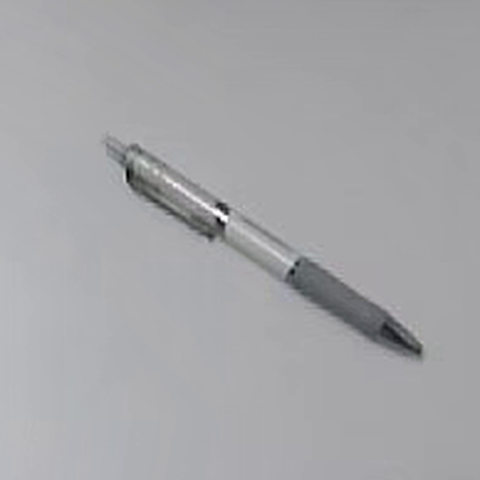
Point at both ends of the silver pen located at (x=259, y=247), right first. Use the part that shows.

(x=421, y=352) and (x=102, y=144)

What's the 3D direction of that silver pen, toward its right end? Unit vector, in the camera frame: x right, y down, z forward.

[0.81, 0.54, -0.24]

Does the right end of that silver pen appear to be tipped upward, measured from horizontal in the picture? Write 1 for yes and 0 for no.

0

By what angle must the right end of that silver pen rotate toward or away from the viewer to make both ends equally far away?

Turn it away from the viewer by 13 deg.

